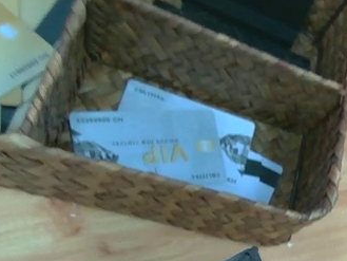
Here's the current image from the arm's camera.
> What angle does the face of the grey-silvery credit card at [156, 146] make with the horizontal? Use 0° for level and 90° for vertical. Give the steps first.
Normal (right, down, forward): (0.12, -0.36, -0.92)
Up: (0.14, -0.37, -0.92)
Result: 1 degree
